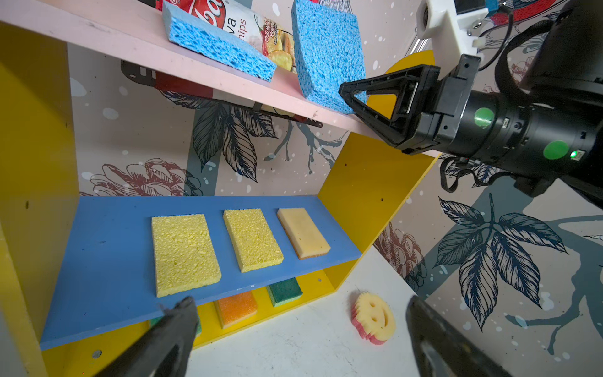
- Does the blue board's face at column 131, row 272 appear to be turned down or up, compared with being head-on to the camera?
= Up.
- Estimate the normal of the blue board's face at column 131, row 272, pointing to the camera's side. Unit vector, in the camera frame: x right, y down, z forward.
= x=0.39, y=-0.79, z=-0.47
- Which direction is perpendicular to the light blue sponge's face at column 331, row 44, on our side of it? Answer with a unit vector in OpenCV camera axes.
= x=0.31, y=-0.18, z=-0.93
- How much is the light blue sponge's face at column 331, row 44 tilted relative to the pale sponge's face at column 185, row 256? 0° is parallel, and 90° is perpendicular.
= 46 deg.
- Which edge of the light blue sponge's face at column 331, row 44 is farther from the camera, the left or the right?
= Right.
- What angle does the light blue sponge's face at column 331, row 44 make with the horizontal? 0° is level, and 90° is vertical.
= 45 deg.
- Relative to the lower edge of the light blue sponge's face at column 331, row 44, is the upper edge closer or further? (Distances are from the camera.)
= Further.
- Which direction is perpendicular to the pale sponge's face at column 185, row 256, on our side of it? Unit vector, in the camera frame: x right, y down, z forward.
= x=0.39, y=-0.79, z=-0.47
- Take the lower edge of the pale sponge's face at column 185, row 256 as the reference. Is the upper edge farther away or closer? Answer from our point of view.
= Farther away.
